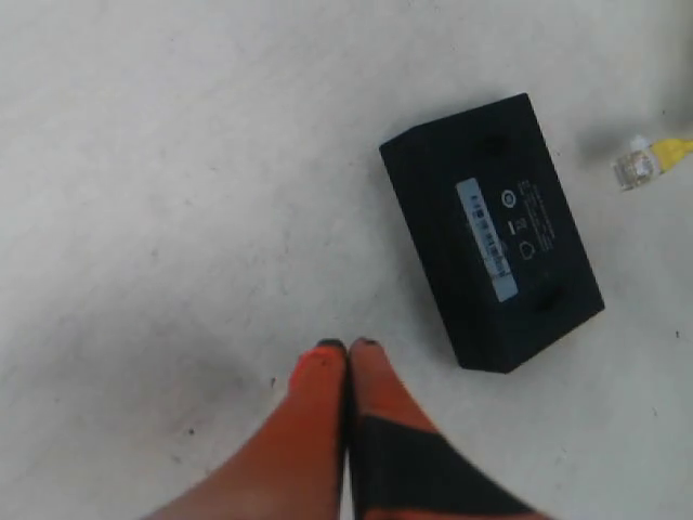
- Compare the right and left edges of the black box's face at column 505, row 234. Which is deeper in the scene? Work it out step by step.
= Normal (right, down, forward): (0.46, -0.11, -0.88)
Result: Right.
